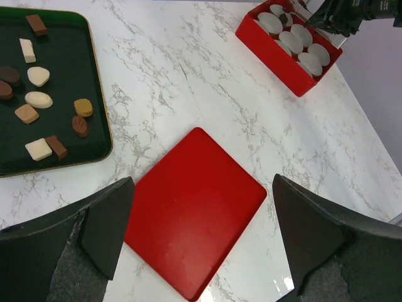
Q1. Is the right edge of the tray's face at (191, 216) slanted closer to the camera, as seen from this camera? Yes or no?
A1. no

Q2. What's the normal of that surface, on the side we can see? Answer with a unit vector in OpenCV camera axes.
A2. x=0.33, y=-0.35, z=-0.88

